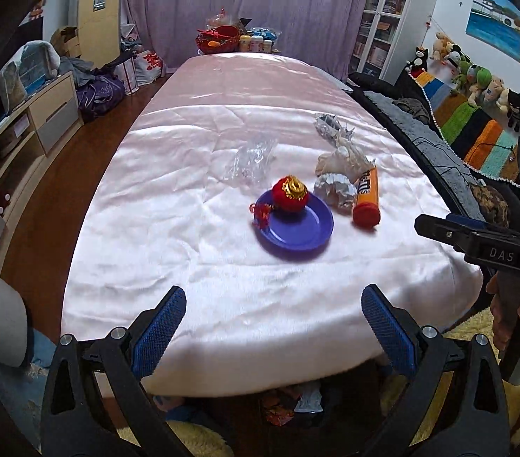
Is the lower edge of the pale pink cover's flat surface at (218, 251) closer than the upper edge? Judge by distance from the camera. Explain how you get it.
Normal (right, down, forward): x=0.09, y=-0.57, z=-0.81
Result: Yes.

